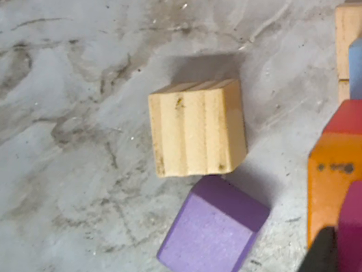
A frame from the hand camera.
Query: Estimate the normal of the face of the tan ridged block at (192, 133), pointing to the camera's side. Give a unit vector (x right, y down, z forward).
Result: (-0.48, 0.33, -0.81)
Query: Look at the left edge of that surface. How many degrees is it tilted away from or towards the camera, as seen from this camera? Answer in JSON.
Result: {"direction": "away", "degrees": 29}
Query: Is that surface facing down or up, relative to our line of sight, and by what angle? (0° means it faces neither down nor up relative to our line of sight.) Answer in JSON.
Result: {"direction": "down", "degrees": 22}
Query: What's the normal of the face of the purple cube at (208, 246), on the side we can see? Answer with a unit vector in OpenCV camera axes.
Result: (-0.50, 0.32, -0.80)
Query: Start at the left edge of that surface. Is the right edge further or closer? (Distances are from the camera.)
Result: closer
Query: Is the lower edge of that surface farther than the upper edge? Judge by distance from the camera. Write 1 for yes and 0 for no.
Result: 1
